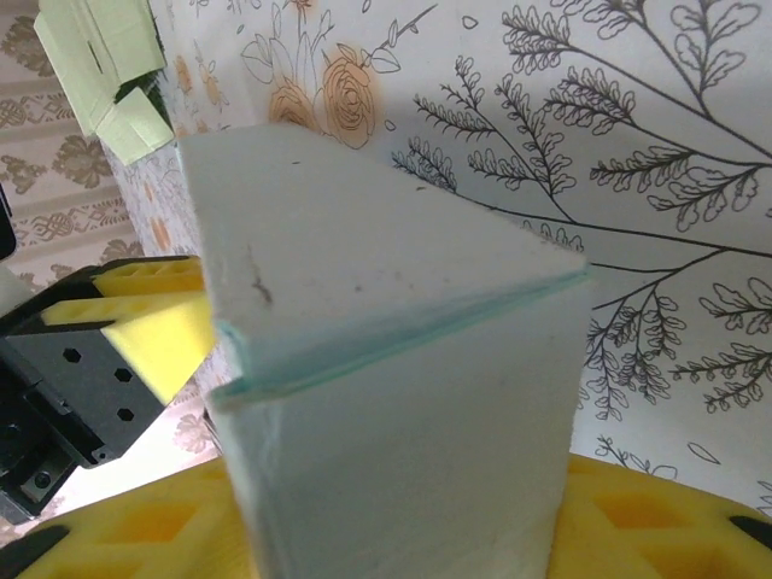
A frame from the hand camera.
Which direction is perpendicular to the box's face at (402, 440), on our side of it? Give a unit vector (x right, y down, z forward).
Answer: (0.36, 0.34, -0.87)
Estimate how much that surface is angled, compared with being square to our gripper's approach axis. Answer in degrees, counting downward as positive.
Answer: -3
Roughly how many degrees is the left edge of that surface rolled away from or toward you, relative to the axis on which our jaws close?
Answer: toward me by 21°
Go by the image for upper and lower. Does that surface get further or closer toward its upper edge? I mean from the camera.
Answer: closer
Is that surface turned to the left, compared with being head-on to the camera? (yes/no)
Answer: no
